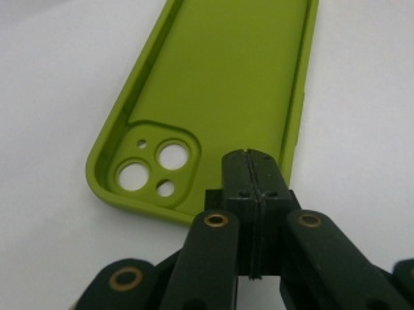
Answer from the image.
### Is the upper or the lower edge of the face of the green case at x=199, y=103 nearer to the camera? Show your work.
Normal (right, down, forward): [0.01, -0.41, -0.91]
Result: Lower

